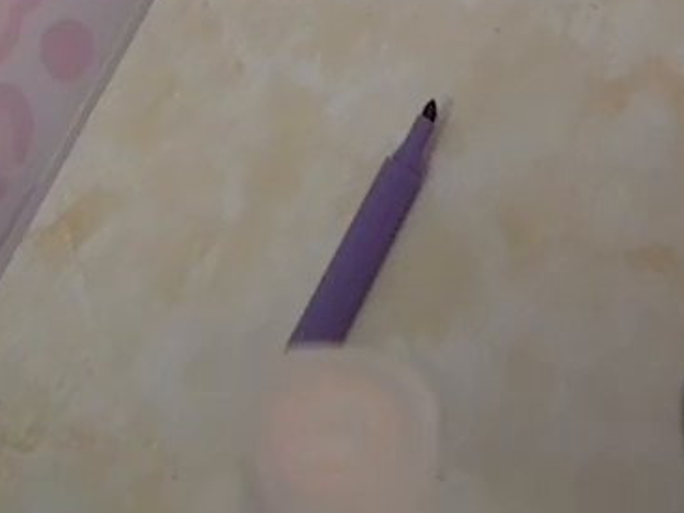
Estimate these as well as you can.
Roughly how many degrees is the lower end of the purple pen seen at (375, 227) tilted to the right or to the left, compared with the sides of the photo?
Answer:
To the left by 28°
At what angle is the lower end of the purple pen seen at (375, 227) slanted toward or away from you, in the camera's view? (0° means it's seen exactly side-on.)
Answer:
Toward me by 4°
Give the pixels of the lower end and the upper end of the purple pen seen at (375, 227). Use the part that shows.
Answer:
(306, 358) and (439, 103)
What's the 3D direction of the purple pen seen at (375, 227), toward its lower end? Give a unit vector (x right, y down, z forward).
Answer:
x=-0.53, y=0.85, z=-0.05
